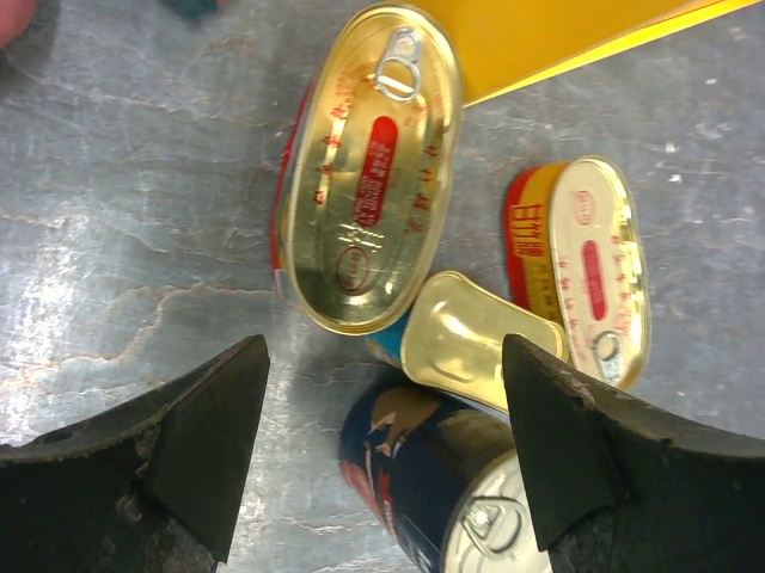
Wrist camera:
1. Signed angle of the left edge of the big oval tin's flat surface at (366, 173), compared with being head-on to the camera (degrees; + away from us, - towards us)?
-23
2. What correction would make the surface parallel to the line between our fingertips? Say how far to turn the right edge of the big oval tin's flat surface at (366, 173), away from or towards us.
Turn it 25° towards us.
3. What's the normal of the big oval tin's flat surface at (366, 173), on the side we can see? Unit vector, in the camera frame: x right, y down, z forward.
(0.42, 0.08, -0.90)
